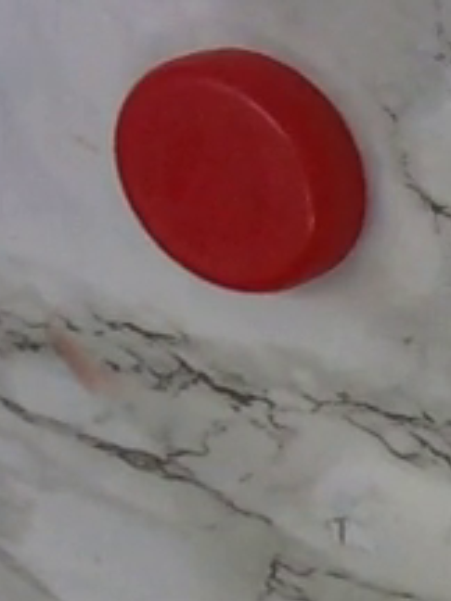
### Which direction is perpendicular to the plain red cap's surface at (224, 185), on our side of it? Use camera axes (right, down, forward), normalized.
[-0.44, 0.24, -0.87]

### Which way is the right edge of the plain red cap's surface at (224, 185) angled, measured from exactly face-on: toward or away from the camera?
toward

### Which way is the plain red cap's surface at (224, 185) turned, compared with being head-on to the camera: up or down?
down

